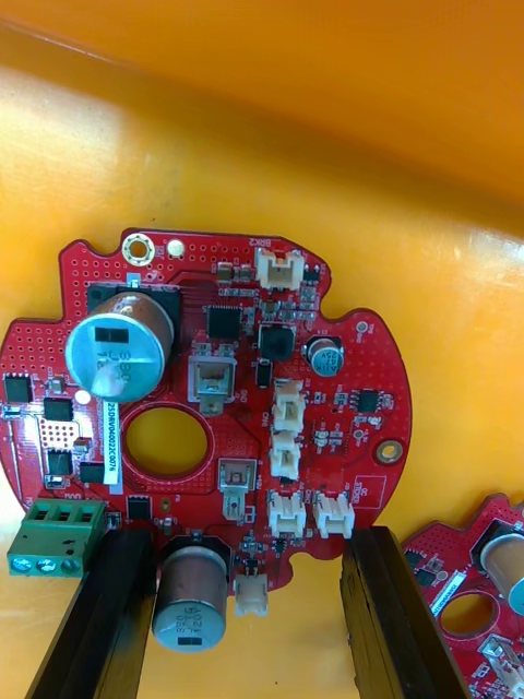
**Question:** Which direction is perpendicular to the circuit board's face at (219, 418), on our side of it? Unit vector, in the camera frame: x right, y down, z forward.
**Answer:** [0.05, 0.38, -0.92]

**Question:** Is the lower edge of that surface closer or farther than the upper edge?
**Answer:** farther

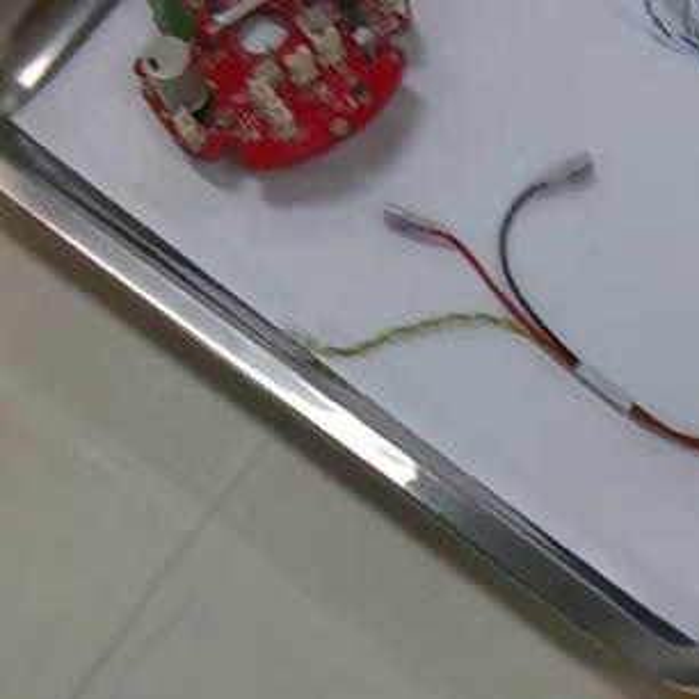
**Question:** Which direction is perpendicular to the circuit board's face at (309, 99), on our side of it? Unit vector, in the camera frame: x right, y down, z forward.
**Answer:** [-0.23, -0.45, -0.86]

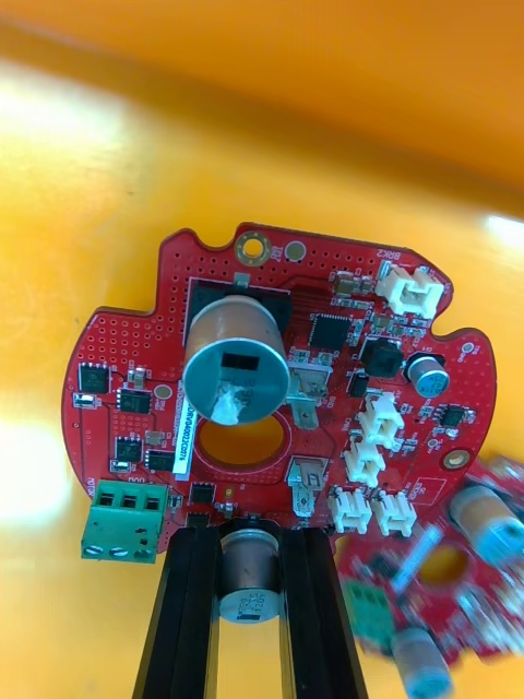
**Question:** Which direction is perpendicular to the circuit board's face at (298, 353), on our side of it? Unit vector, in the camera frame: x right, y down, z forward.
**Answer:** [0.13, 0.44, -0.89]

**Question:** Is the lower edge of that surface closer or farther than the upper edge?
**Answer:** farther

